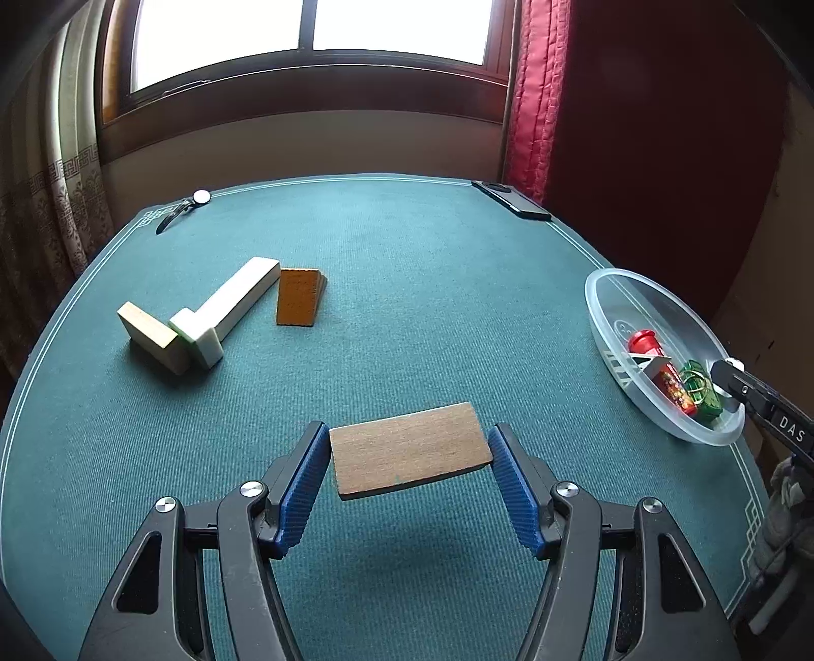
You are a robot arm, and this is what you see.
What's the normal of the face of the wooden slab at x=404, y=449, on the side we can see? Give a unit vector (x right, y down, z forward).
x=0.01, y=-0.72, z=-0.69
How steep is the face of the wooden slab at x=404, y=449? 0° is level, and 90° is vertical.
6°
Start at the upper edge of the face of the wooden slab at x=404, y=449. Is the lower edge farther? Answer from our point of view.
Nope
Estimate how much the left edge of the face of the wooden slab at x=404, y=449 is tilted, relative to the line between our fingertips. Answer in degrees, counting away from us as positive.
0
